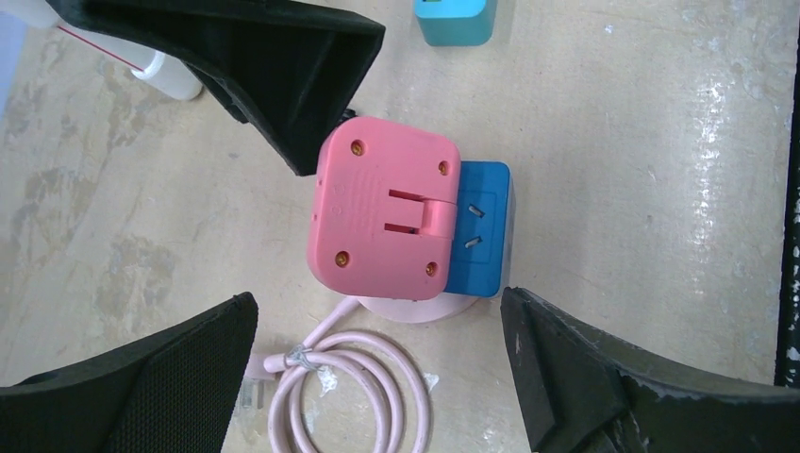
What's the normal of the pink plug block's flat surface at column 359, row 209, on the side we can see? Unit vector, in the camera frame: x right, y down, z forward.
x=0.43, y=0.02, z=-0.90
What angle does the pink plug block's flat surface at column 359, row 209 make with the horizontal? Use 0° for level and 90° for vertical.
46°
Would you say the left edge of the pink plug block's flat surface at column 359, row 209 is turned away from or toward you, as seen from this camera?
Toward
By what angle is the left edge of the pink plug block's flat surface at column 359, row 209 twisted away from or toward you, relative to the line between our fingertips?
26° toward
